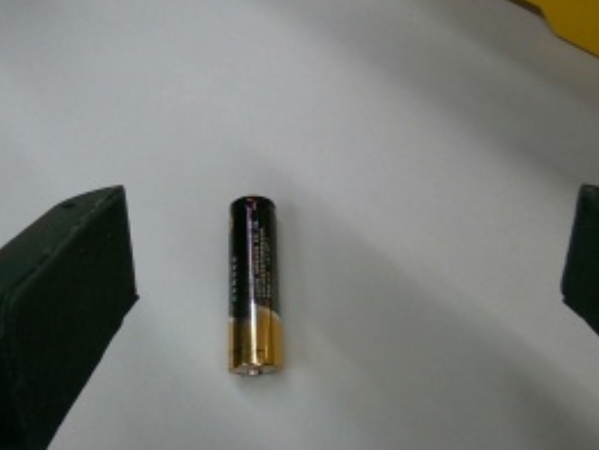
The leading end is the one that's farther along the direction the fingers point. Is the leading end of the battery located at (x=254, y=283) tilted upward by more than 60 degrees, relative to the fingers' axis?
no
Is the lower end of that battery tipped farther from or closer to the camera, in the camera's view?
closer to the camera
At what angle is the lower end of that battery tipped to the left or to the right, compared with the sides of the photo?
to the right by 1 degree
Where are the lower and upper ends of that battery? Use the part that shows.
(x=255, y=375) and (x=252, y=197)
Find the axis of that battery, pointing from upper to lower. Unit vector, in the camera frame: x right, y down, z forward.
(0.06, 0.93, -0.37)
